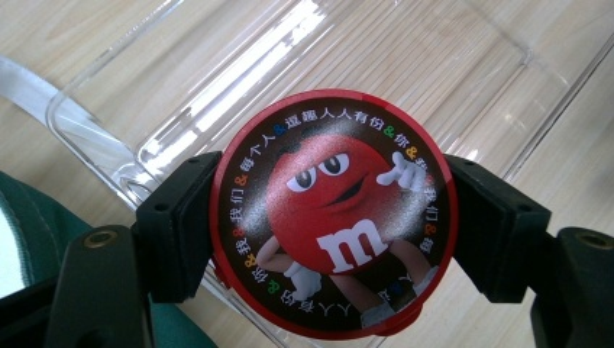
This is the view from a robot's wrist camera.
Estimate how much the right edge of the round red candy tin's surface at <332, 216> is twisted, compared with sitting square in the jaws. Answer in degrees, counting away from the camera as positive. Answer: 1
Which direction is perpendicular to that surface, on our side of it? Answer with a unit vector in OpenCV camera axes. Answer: x=0.01, y=-0.08, z=-1.00
